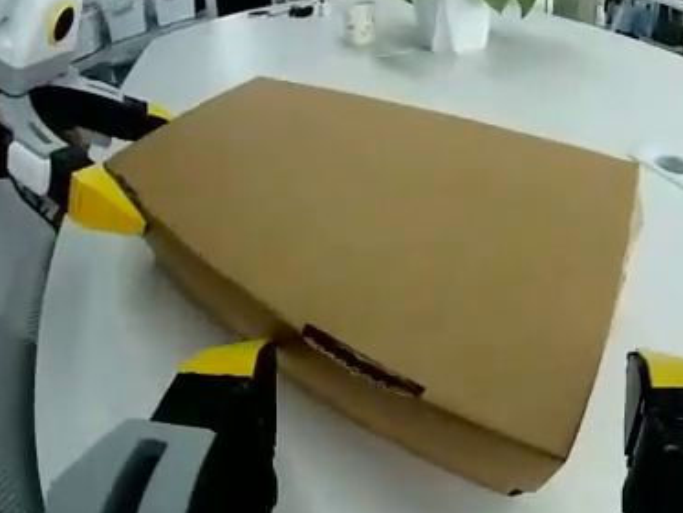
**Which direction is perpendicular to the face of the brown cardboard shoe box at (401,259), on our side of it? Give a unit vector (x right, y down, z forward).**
[-0.17, -0.69, -0.70]

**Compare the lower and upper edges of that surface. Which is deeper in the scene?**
Upper.

